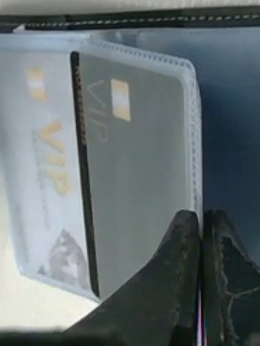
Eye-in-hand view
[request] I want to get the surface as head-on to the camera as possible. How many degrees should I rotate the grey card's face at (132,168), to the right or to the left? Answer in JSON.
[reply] {"turn": "right", "degrees": 40}
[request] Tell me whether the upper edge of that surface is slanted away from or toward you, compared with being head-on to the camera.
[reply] toward
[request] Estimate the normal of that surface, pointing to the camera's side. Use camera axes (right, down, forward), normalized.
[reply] x=-0.62, y=0.29, z=-0.73
